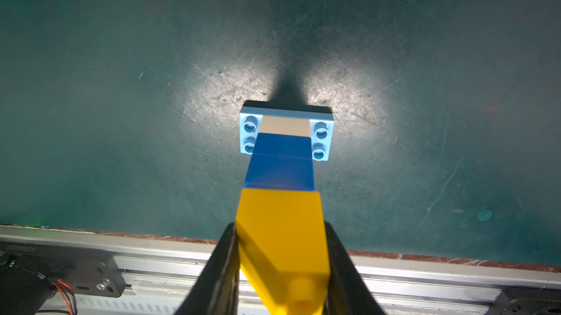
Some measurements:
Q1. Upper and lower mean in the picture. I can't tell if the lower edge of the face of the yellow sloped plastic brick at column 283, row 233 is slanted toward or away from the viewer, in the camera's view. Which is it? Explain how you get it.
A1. Normal (right, down, forward): (-0.01, -0.72, -0.69)
Result: Toward the viewer

